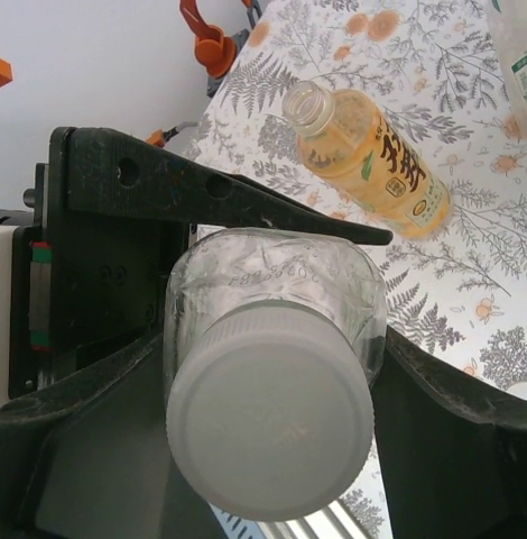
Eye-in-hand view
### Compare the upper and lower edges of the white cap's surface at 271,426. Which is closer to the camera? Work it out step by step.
Normal (right, down, forward): (-0.02, 0.12, -0.99)
Result: the upper edge

